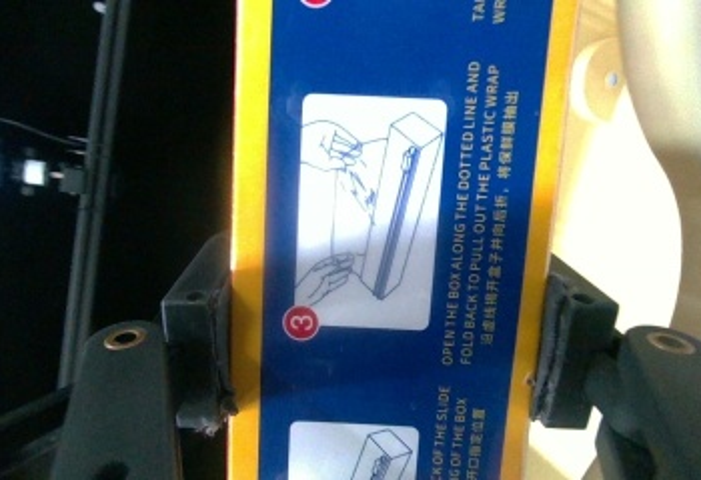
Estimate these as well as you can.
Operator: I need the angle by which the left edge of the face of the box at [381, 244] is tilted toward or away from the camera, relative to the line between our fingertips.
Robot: Away by 2°
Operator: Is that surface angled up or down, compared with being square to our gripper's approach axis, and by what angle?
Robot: Up by 9°
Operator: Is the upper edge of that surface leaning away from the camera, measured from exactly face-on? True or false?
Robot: False
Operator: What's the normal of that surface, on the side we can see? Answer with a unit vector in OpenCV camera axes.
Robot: x=0.04, y=0.15, z=-0.99
